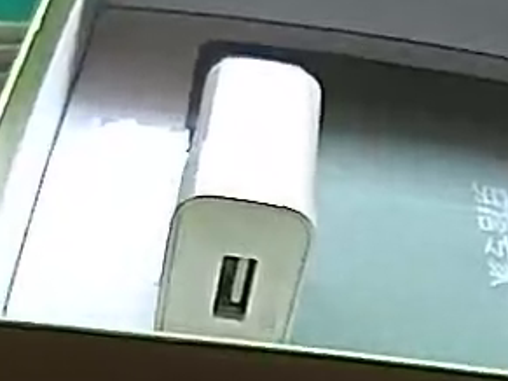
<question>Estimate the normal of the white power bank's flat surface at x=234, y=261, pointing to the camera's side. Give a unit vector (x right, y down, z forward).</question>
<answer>(-0.10, 0.57, -0.82)</answer>
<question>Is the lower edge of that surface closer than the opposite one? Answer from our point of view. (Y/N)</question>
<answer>N</answer>
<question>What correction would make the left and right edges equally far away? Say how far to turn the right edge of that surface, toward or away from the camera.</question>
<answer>turn it away from the camera by 8 degrees</answer>
